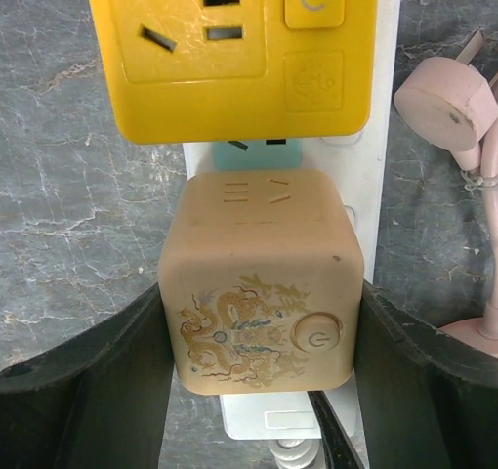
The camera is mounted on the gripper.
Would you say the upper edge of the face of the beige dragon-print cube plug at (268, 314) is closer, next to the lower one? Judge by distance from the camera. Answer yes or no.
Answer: yes
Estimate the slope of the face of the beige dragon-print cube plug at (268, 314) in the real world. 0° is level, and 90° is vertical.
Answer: 5°
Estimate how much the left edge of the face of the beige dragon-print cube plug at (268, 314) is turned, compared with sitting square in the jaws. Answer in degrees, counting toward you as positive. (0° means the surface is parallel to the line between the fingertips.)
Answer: 3
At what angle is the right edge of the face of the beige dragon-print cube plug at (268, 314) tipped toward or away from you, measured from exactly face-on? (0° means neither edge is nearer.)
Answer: away by 4°
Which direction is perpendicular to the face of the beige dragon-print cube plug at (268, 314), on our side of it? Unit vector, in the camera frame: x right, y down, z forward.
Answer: x=0.01, y=0.45, z=-0.89
